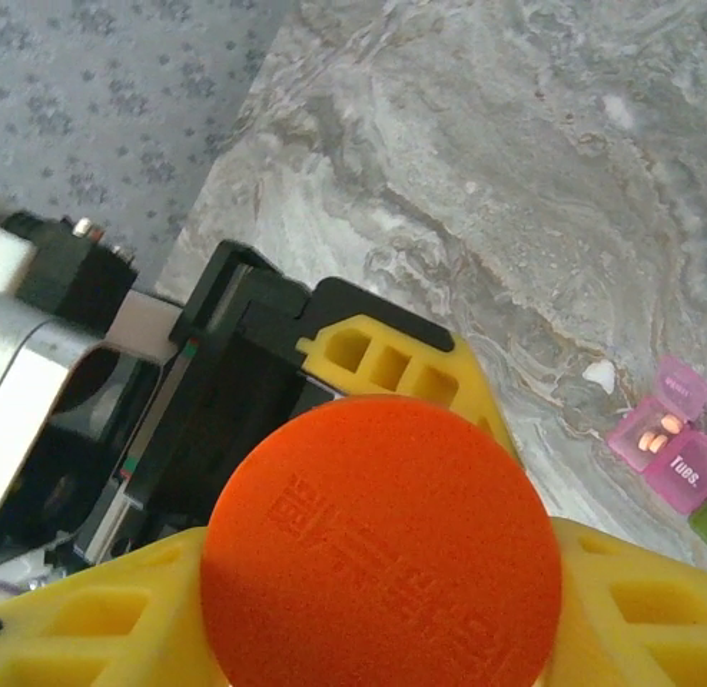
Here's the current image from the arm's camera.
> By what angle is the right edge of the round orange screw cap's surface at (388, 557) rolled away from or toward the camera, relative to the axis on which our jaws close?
1° toward
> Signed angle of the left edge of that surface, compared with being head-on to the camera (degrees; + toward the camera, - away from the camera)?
0
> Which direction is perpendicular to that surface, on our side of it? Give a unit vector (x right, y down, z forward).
(-0.06, -0.11, -0.99)
